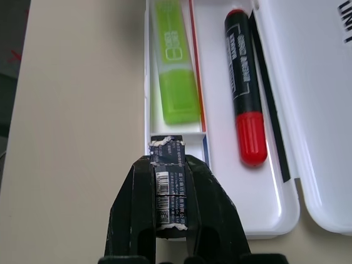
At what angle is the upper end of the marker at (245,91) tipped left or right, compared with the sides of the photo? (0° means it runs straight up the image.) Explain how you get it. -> Ends: upper (234,9); lower (255,166)
Result: left by 7°
